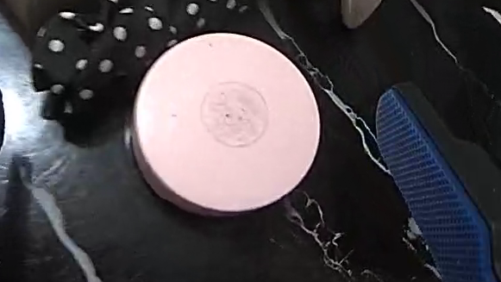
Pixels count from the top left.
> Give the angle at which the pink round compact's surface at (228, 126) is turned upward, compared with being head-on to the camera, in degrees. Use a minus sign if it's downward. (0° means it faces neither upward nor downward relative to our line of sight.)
15
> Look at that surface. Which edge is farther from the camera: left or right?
the right edge
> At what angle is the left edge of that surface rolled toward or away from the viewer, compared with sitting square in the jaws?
10° toward the viewer
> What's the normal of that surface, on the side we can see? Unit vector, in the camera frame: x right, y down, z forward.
(0.30, -0.23, -0.93)
